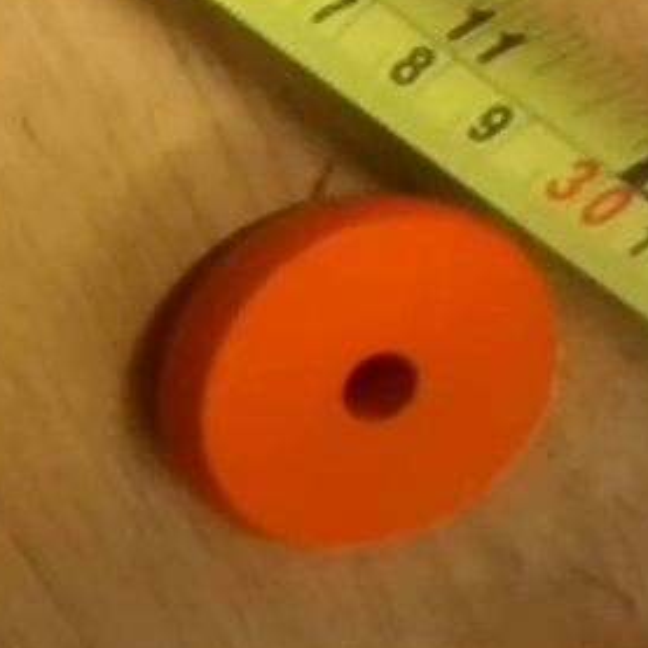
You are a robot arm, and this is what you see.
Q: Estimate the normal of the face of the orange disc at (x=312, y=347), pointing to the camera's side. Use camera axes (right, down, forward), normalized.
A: (0.48, 0.26, -0.84)
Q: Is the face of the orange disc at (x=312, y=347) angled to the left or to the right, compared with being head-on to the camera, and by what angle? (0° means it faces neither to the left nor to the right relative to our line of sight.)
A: Right by 29 degrees
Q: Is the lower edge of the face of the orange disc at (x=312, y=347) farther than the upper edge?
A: Yes
